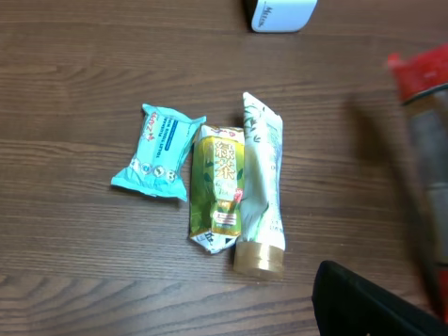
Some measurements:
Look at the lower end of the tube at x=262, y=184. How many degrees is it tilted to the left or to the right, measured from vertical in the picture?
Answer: 2 deg left
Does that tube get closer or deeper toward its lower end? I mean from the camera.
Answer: Closer
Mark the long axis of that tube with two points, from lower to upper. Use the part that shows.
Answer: x=259, y=278 and x=265, y=91
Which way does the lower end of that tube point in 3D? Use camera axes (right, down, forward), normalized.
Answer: x=-0.08, y=0.90, z=-0.44
